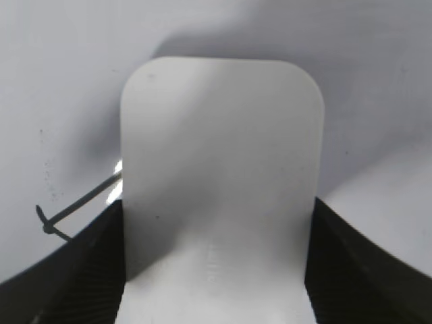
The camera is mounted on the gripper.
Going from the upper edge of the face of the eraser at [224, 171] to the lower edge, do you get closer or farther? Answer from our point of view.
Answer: Farther
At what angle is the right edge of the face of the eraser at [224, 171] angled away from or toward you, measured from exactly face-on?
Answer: Toward by 2 deg
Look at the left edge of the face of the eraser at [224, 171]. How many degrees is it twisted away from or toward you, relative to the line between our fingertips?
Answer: Away by 5 deg
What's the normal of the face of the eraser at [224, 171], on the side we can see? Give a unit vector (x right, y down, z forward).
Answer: [-0.06, 0.25, -0.97]
